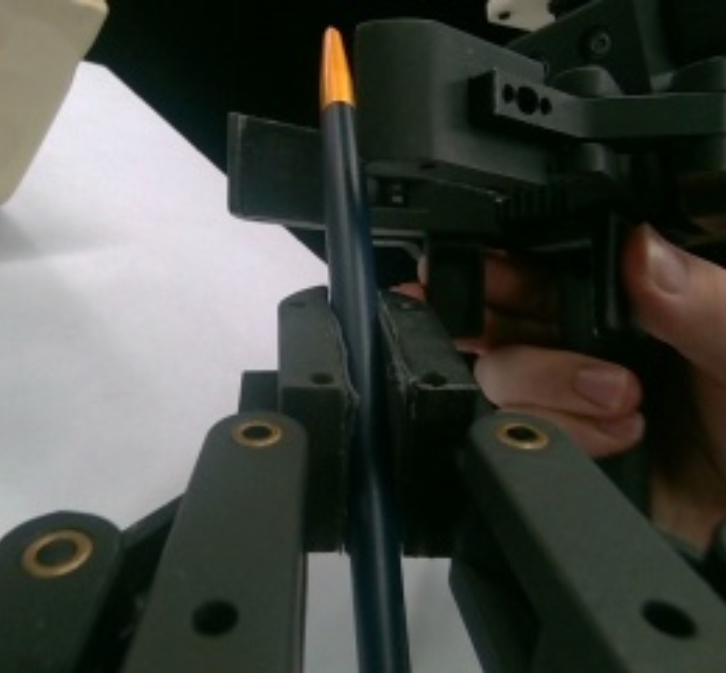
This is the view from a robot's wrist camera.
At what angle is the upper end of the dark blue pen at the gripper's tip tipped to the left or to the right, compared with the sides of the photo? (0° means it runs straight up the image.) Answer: Left by 5 degrees
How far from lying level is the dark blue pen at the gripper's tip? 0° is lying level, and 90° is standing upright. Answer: 27 degrees
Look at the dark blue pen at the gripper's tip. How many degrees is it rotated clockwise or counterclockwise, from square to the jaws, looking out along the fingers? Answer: CCW by 3 degrees
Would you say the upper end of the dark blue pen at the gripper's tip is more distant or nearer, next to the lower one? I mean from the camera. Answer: More distant
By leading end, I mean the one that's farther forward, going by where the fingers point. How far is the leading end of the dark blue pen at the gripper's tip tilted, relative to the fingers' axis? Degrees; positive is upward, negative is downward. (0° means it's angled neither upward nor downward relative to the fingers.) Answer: 52
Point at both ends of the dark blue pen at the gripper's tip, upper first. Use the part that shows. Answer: (329, 26) and (389, 672)
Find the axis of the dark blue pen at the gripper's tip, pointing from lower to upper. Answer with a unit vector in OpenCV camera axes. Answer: (-0.09, -0.93, 0.35)
